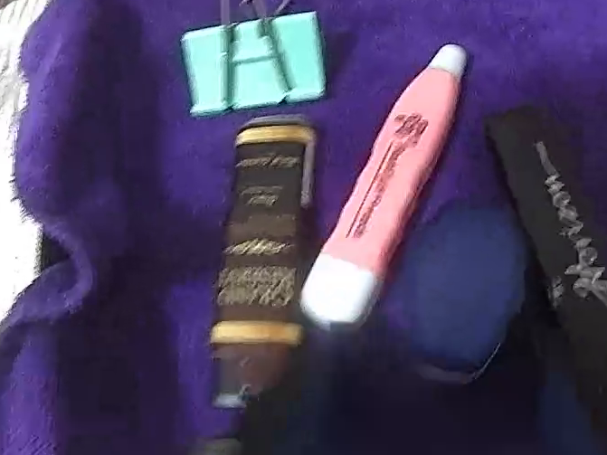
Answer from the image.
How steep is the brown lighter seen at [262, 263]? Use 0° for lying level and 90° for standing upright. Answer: 2 degrees.
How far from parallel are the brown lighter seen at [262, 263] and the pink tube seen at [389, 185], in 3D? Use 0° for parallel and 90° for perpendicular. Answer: 20 degrees.
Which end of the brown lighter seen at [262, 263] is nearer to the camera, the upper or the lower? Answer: Lower.
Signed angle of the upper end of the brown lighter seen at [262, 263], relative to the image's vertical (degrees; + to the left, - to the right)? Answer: -7
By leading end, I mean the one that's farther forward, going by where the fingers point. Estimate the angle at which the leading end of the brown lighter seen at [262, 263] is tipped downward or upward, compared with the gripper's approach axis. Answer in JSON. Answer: {"direction": "up", "degrees": 47}
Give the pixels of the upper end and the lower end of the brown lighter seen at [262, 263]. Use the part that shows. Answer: [285, 117] and [248, 410]
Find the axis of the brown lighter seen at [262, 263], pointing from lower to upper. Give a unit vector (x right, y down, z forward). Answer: [0.10, -0.91, 0.41]
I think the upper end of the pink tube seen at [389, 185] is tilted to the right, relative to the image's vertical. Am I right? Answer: Yes.
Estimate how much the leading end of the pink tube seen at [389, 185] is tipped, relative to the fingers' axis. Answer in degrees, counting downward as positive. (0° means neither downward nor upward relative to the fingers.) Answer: -47
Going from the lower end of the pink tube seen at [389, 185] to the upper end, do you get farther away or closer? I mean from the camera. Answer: Farther away.
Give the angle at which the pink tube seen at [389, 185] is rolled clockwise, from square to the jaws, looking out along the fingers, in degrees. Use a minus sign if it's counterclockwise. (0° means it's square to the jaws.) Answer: 26
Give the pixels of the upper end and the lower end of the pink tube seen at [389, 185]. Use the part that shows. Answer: [455, 44] and [327, 327]
